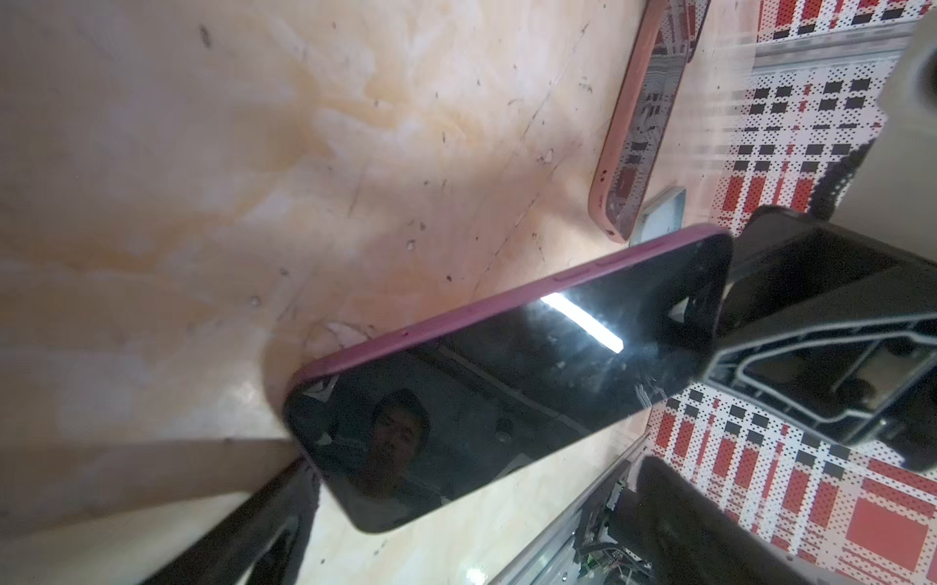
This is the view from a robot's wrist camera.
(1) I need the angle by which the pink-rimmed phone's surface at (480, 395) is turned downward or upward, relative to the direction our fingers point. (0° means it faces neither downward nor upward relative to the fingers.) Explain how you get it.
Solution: Normal (right, down, forward): [0.28, 0.32, -0.91]
Fingers: [0.01, -0.46, 0.89]
Result: 8° upward
